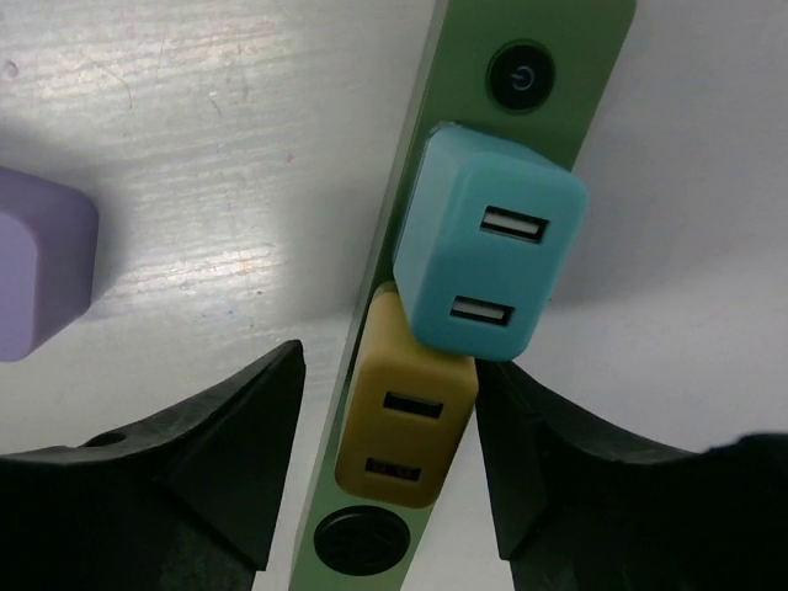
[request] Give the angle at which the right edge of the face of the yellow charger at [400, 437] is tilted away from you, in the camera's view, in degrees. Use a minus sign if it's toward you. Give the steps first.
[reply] Normal (right, down, forward): (-0.05, 0.39, -0.92)
Result: -3
